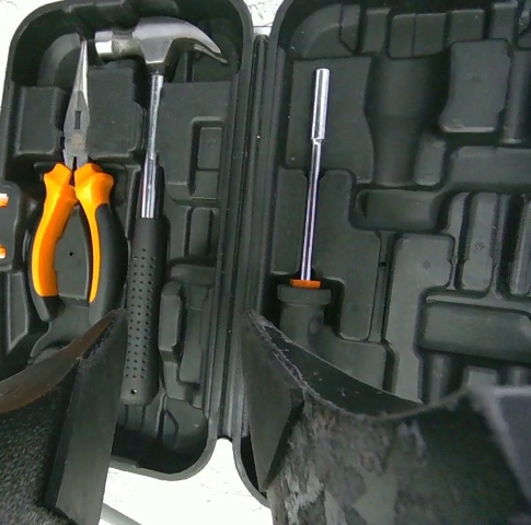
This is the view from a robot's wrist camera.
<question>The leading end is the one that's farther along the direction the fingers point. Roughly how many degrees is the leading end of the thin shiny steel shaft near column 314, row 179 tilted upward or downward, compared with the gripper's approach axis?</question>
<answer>42 degrees up</answer>
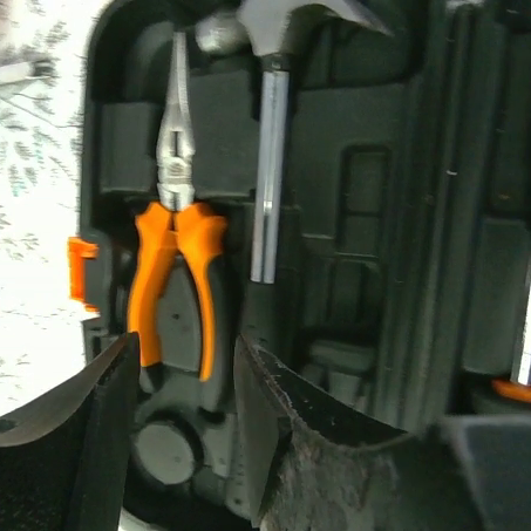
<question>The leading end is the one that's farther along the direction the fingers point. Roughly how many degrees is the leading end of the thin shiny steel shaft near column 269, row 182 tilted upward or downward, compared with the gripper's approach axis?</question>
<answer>51 degrees up</answer>
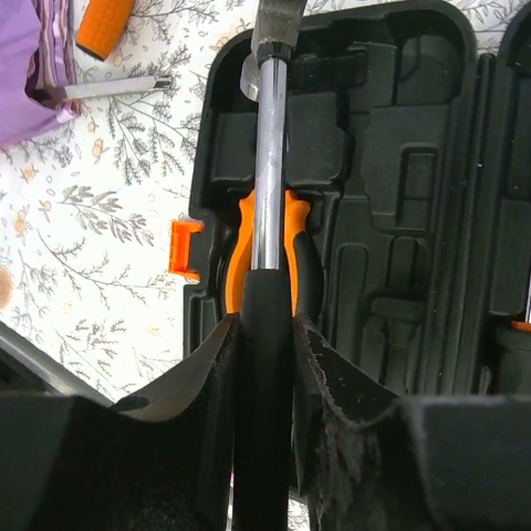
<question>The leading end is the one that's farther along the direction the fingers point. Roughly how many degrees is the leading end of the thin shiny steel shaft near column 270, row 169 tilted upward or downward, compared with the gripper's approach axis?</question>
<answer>24 degrees up</answer>
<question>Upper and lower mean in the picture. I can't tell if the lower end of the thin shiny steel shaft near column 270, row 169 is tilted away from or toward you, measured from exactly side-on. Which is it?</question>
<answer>toward</answer>
